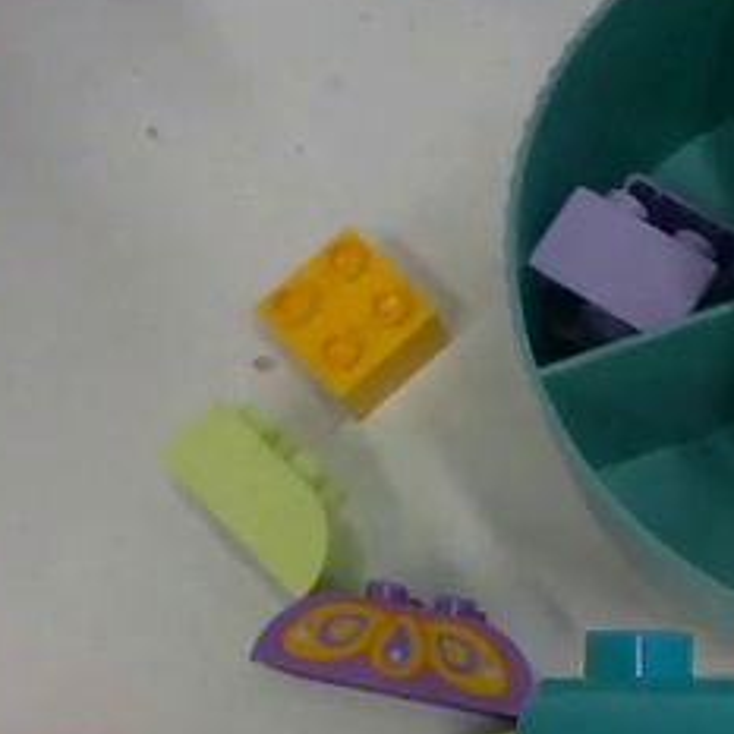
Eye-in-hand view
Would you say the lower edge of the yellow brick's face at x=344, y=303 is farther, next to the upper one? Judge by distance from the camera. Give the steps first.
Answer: Normal (right, down, forward): [-0.21, -0.38, -0.90]
Result: No.
